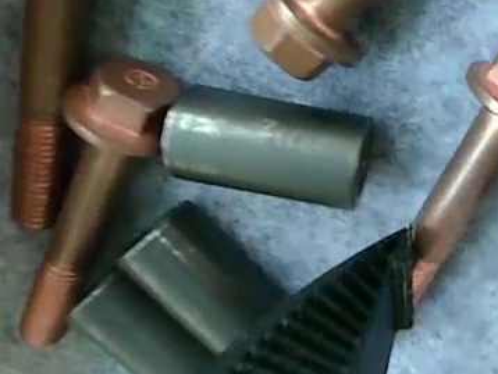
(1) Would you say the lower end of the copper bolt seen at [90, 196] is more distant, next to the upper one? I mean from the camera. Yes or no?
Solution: yes
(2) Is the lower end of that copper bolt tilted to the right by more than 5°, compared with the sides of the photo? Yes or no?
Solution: no
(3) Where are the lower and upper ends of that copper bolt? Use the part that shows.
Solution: [34, 345] and [142, 61]
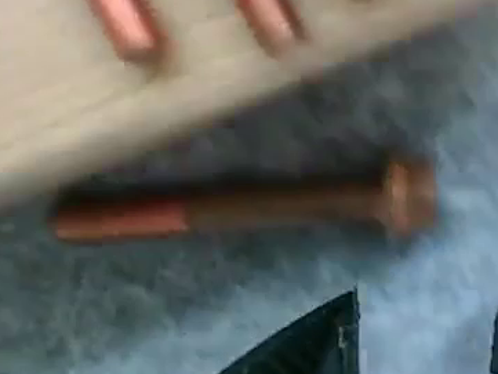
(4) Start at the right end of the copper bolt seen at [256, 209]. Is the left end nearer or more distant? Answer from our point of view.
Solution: more distant
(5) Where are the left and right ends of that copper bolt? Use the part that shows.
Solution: [51, 227] and [435, 193]
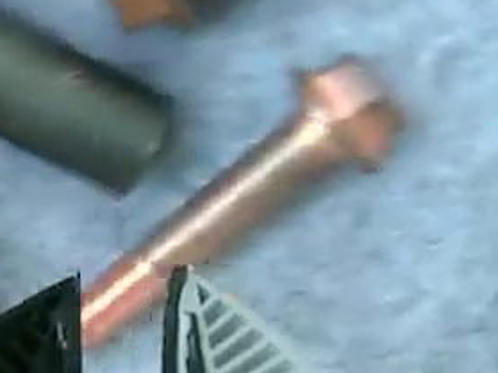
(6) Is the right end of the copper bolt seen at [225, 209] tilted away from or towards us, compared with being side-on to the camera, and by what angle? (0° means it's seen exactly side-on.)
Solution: 18° towards
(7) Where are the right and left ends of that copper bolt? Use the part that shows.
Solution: [383, 85] and [74, 328]
